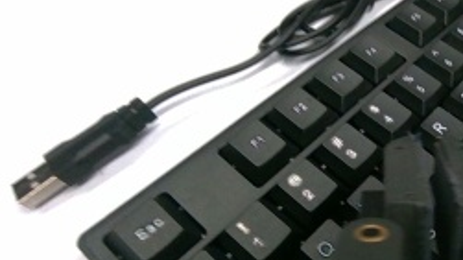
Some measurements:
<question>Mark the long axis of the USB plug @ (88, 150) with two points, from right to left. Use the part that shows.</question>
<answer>(147, 106) and (18, 202)</answer>
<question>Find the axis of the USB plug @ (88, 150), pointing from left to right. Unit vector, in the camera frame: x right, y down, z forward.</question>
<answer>(0.72, -0.67, 0.18)</answer>
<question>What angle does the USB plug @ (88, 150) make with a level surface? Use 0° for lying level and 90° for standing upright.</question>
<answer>7°</answer>
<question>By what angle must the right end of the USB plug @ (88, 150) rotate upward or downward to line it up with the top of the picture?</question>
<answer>Turn it 37° downward</answer>
